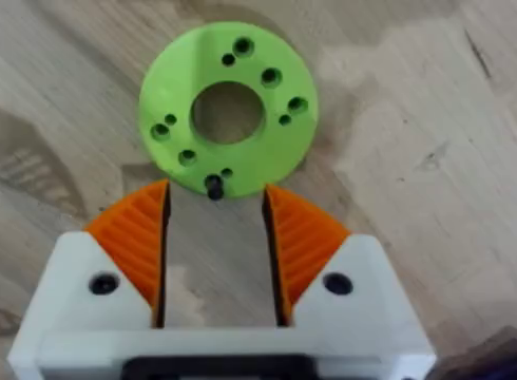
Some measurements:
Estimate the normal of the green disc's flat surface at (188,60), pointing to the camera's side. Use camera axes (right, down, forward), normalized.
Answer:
x=0.08, y=0.45, z=-0.89
